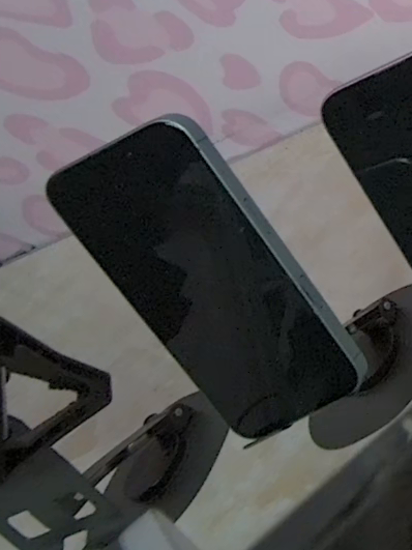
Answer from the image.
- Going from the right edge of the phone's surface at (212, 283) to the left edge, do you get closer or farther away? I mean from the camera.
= farther away
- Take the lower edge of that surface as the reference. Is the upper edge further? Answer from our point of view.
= no
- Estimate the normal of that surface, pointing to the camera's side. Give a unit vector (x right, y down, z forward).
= (-0.52, 0.48, -0.71)
